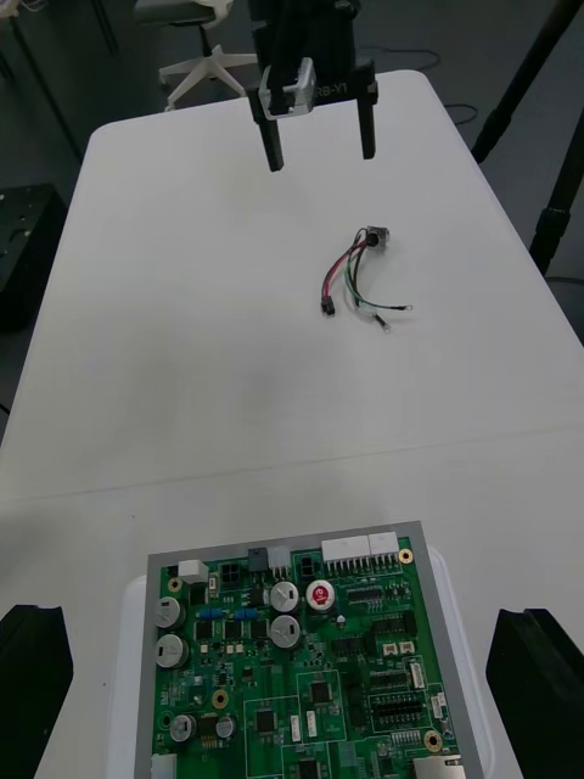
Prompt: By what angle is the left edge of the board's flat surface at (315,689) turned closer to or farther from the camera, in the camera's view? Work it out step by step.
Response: Normal (right, down, forward): [-0.11, -0.51, -0.85]
Result: 4 degrees farther

